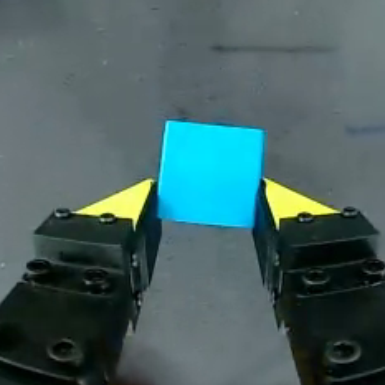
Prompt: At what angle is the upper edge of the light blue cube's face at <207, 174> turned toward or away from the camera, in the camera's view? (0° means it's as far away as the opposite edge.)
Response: 2° toward.

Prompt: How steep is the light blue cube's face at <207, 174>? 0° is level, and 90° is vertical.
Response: 5°.

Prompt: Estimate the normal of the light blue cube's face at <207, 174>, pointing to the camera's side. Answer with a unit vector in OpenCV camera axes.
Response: (-0.04, 0.08, -1.00)

